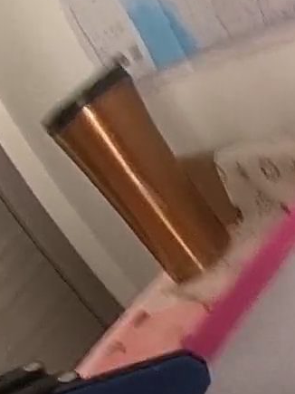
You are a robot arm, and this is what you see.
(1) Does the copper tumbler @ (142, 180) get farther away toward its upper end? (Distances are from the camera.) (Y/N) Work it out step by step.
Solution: Ends: upper (80, 88); lower (208, 269)
Axis, lower to upper (right, down, forward): [-0.58, -0.75, -0.32]
Result: N
